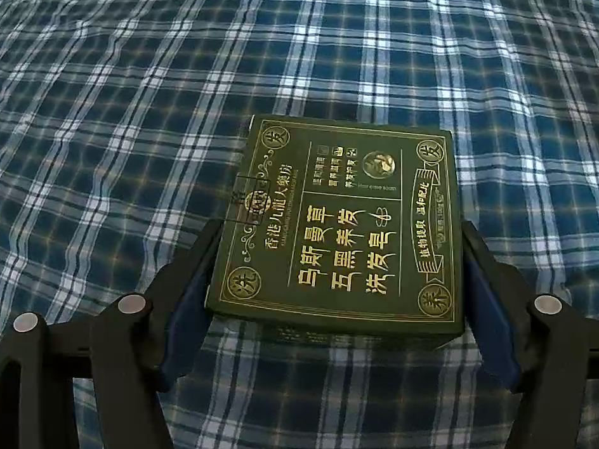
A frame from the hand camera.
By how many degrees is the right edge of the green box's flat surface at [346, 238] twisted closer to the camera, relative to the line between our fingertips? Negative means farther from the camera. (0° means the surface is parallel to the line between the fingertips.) -1
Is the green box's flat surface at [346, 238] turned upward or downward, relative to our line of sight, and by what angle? 22 deg upward
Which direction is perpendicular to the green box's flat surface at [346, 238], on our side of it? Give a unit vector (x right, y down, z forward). x=-0.05, y=-0.41, z=-0.91
